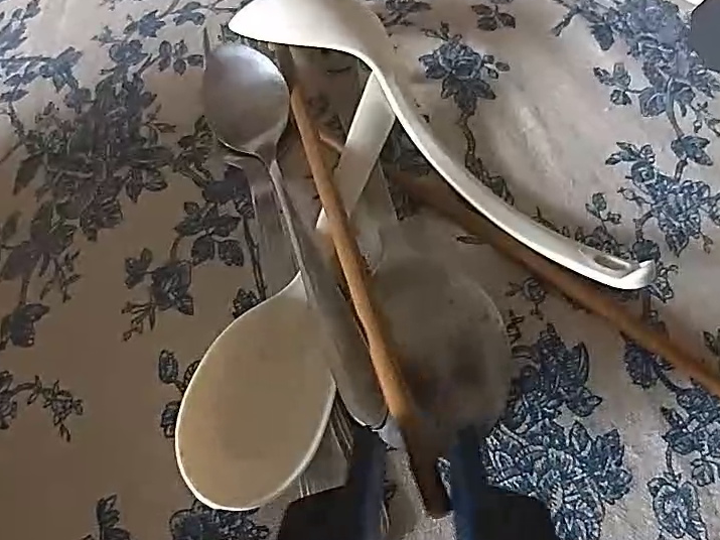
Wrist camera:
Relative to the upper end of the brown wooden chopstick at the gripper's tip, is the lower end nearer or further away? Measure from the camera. nearer
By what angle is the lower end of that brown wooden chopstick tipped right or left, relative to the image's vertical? 19° right
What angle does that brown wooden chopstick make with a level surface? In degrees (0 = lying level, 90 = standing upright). 8°
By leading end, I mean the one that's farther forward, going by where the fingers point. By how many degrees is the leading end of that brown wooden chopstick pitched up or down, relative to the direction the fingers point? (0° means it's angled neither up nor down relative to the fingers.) 37° up
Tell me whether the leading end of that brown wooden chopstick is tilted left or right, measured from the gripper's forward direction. left
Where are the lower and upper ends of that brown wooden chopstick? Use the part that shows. (442,515) and (293,86)
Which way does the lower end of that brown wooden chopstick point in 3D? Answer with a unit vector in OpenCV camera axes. x=0.26, y=0.74, z=-0.62
